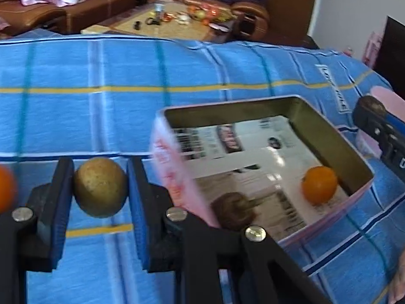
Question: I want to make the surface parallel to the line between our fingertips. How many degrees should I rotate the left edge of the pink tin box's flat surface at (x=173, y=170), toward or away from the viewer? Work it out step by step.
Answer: Normal (right, down, forward): (-0.87, 0.11, -0.49)
Line between the fingertips: (0.92, -0.04, 0.39)
Result: Turn it 82 degrees toward the viewer.

